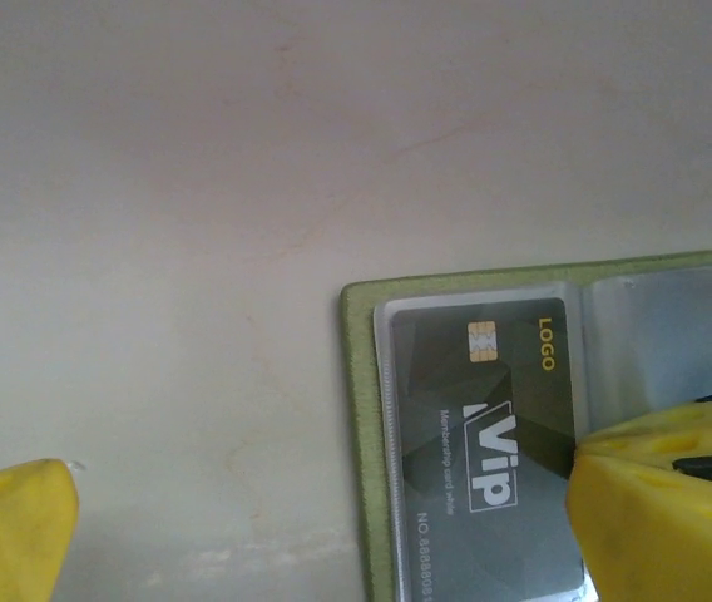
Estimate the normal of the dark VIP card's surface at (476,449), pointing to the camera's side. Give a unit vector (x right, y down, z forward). x=0.24, y=-0.02, z=-0.97
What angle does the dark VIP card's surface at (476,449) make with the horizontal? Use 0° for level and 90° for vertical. 2 degrees.
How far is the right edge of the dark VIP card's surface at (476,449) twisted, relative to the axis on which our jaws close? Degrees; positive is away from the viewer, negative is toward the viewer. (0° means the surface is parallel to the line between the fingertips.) 9
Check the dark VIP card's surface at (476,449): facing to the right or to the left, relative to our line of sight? Right.
